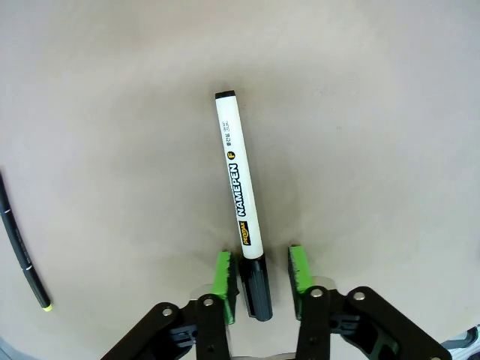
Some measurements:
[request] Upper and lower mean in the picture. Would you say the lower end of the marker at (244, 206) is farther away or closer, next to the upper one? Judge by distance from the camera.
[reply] Farther away
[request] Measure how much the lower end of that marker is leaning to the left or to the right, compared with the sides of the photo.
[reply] Right by 9°
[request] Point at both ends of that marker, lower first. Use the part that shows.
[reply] (263, 321) and (225, 91)
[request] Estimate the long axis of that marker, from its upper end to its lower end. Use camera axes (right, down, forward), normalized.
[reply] (0.16, 0.95, 0.25)
